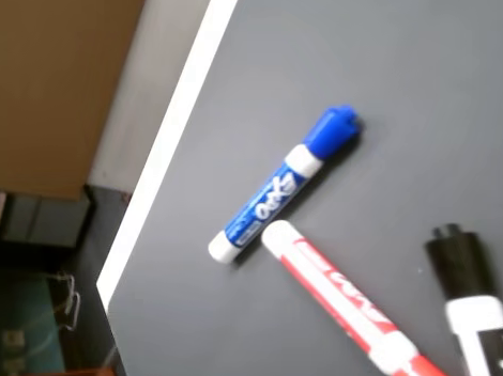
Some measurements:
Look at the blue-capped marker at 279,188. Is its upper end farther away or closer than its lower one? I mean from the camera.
Closer.

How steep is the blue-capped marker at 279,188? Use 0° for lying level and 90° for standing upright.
1°.

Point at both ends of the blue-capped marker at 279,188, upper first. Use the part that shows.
352,108 and 214,258

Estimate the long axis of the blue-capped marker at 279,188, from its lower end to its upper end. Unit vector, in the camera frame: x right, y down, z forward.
x=0.58, y=-0.68, z=-0.45

